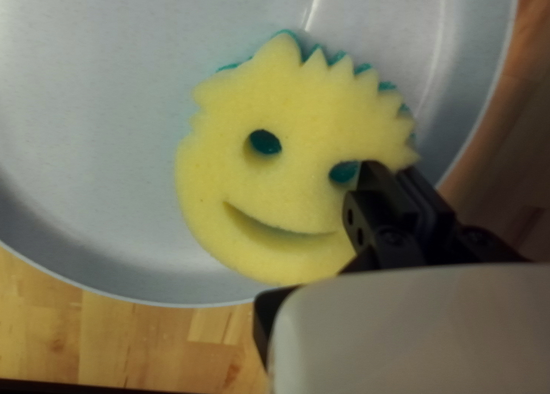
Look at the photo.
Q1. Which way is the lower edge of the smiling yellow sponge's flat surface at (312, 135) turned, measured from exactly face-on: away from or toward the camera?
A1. away

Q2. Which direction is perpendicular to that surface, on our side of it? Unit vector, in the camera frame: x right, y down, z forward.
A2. [-0.05, 0.32, -0.94]

